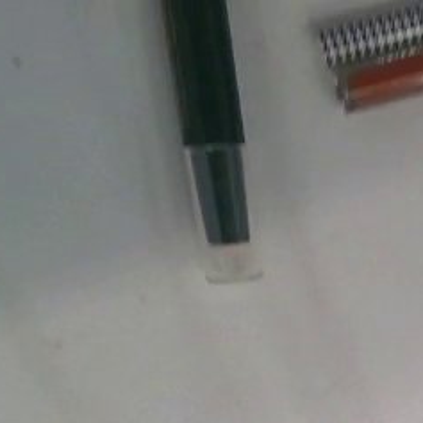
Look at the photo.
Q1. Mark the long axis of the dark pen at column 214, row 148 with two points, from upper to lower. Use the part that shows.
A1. column 197, row 0 and column 230, row 281

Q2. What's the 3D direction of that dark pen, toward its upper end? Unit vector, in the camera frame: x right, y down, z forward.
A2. x=-0.08, y=-0.99, z=-0.07

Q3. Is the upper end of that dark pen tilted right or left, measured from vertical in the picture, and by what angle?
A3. left by 7 degrees

